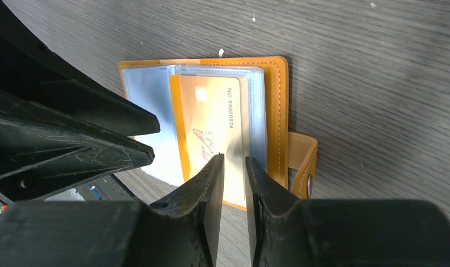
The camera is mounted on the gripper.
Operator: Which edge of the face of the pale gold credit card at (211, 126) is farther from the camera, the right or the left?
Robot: left
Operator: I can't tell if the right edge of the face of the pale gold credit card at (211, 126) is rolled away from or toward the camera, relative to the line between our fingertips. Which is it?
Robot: toward
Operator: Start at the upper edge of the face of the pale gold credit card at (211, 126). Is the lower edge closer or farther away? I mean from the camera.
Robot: farther away
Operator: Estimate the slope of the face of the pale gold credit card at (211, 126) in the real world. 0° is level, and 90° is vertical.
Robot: 3 deg
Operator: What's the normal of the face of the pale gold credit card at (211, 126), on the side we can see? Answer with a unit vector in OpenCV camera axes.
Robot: [-0.58, 0.32, -0.74]
